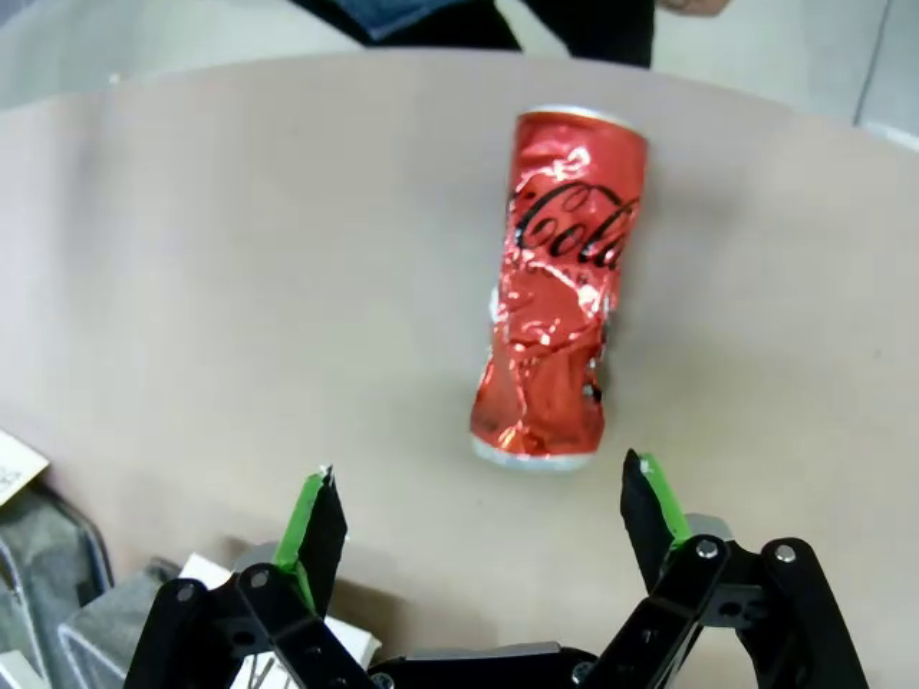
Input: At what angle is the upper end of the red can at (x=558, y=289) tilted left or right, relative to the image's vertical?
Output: 10° right
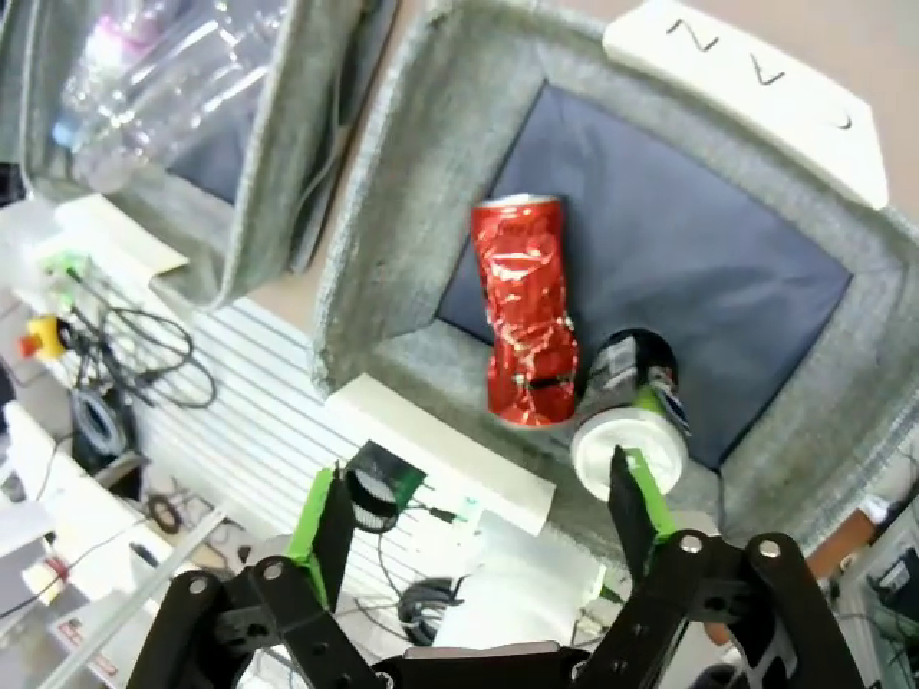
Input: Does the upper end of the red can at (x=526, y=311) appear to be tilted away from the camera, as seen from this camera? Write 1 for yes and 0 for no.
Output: 0
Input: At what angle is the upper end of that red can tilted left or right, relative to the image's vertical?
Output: 7° left
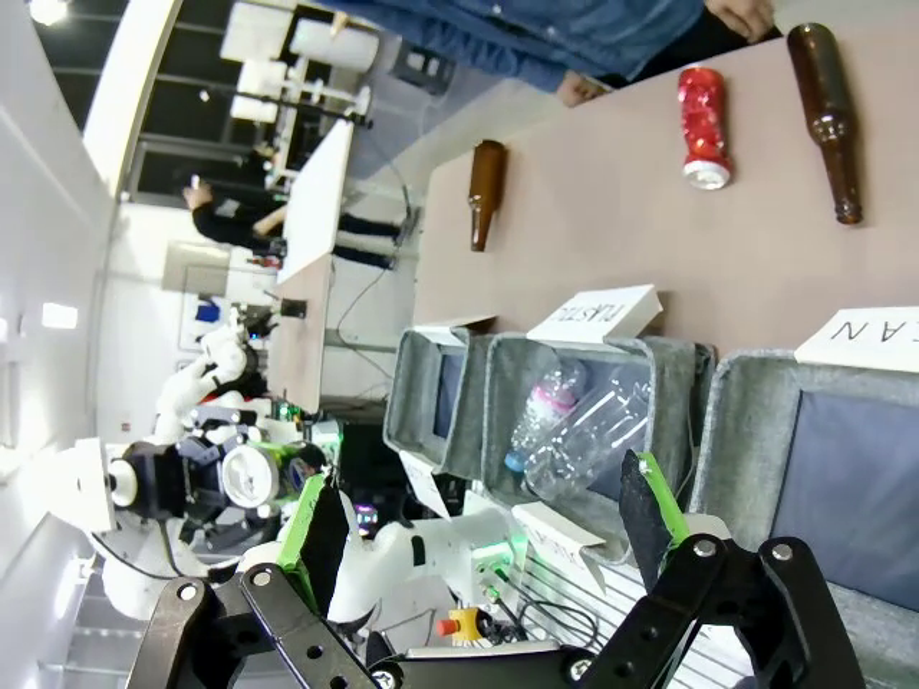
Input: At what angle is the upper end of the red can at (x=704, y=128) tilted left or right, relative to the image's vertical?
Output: 4° left
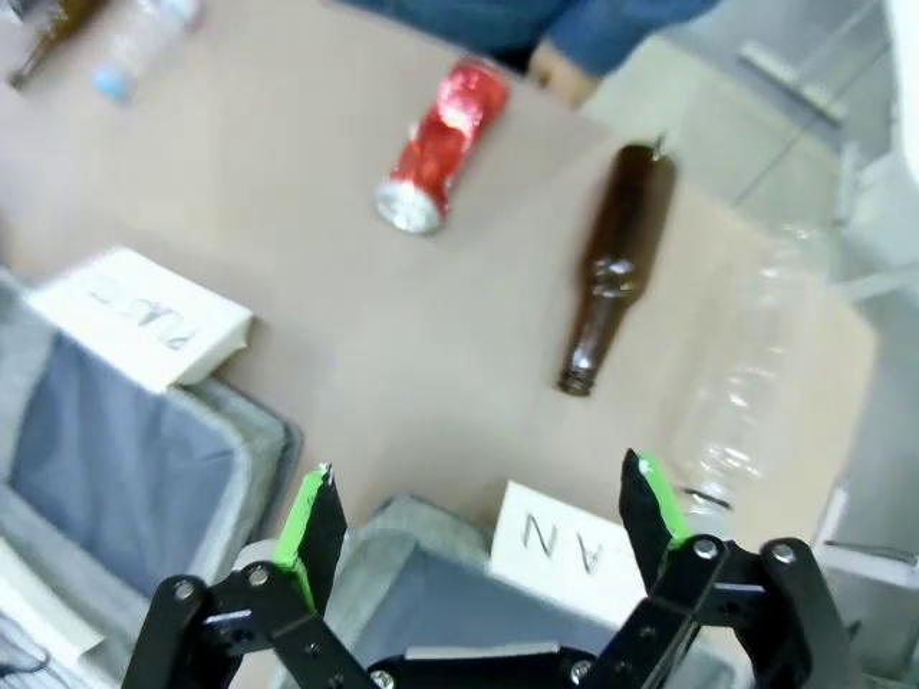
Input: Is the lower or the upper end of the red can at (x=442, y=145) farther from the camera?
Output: the upper end
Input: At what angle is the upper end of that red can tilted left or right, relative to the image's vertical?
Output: 28° right
